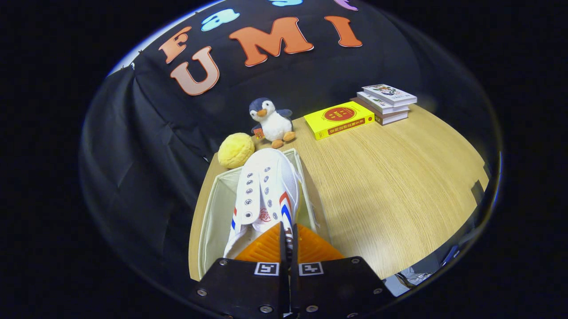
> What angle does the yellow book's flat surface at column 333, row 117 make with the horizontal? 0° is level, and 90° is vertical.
6°.
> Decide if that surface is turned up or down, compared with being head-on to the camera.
Up.
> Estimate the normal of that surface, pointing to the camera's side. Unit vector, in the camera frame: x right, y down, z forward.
[-0.37, -0.67, -0.65]
